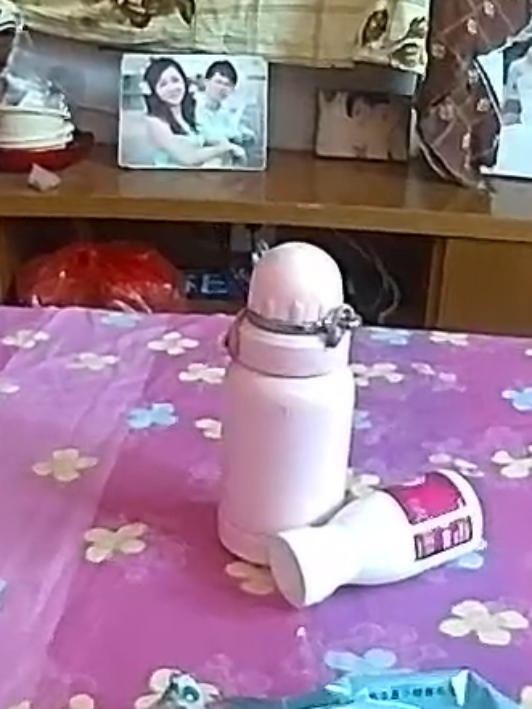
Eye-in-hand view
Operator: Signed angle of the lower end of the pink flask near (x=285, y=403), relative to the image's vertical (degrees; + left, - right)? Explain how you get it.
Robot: Ends: lower (x=267, y=564); upper (x=304, y=242)
Result: 7
